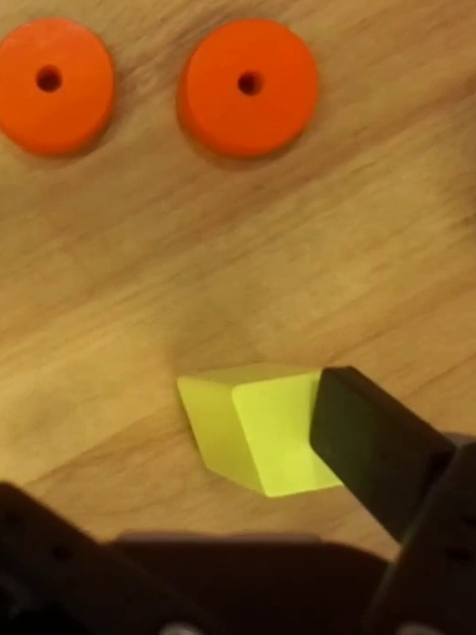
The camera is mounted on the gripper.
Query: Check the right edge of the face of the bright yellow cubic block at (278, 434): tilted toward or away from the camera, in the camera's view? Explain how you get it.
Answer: Normal (right, down, forward): x=0.29, y=0.03, z=-0.96
Result: away
